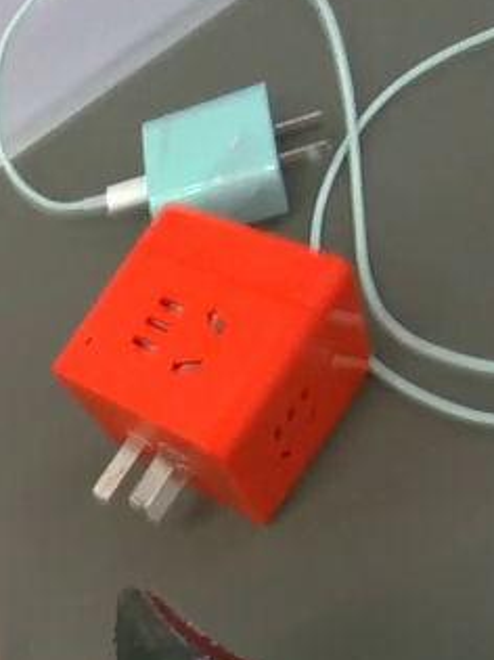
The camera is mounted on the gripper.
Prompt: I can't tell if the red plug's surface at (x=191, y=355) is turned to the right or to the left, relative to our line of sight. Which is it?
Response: left

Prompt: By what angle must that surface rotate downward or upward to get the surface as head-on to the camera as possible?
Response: turn it 28° down

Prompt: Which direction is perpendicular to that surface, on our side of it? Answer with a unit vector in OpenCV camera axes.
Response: [-0.20, -0.48, -0.86]

